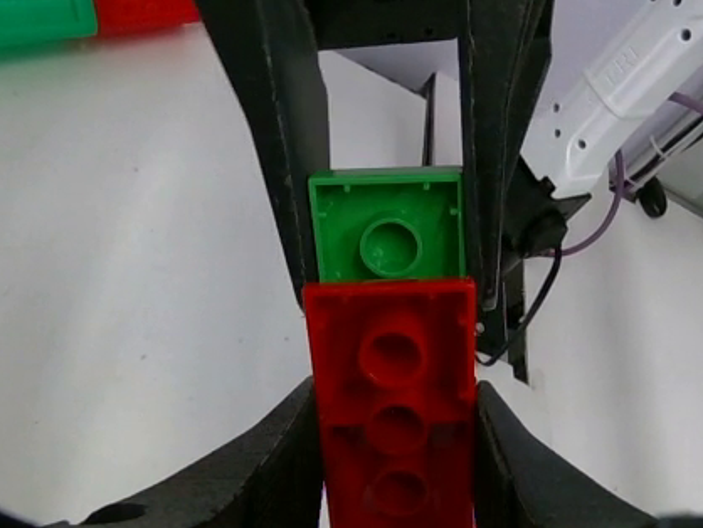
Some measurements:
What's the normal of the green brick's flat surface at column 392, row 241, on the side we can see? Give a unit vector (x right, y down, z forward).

[-0.14, 0.17, -0.98]

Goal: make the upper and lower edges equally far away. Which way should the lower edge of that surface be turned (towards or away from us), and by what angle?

Turn it towards us by 8°.

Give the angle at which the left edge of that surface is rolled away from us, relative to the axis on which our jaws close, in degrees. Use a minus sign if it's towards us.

1

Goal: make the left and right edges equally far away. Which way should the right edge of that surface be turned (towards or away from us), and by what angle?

Turn it away from us by 4°.

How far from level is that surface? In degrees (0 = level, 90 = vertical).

58°.

